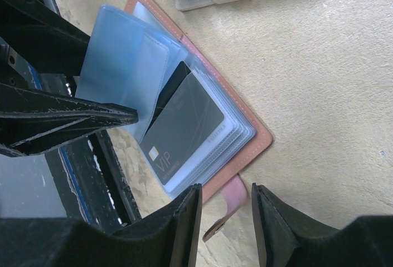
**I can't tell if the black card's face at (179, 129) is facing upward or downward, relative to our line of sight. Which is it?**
Downward.

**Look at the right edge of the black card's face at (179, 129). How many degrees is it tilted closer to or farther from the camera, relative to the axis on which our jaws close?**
34 deg closer to the camera.

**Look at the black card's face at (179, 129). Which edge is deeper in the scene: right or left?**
The left edge.

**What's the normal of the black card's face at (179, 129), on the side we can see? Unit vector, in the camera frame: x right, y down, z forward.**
(-0.66, 0.12, -0.74)

